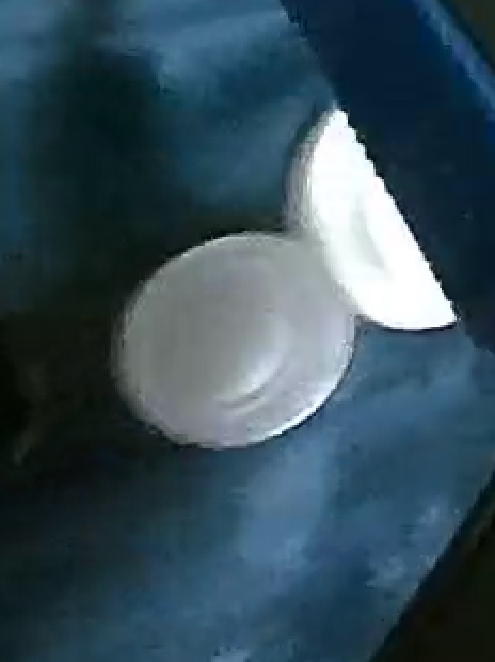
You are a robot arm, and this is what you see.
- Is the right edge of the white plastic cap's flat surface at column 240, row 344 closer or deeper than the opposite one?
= Deeper
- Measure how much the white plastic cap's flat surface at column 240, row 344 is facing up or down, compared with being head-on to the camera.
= Down by 6 degrees
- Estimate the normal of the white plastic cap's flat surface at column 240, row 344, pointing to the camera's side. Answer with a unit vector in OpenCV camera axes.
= [0.30, 0.09, -0.95]
